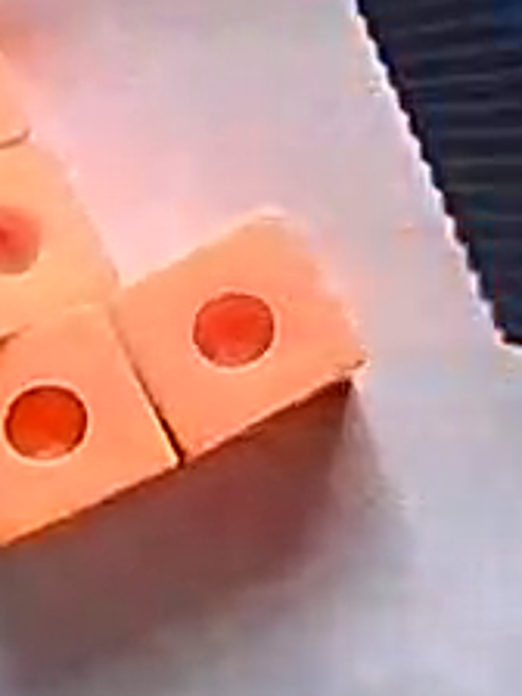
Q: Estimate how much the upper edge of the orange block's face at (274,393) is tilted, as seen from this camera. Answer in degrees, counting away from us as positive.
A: 5
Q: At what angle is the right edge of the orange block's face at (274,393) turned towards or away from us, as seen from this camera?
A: away from us by 1 degree
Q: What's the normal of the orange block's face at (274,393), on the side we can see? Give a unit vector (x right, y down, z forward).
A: (0.02, -0.10, -0.99)
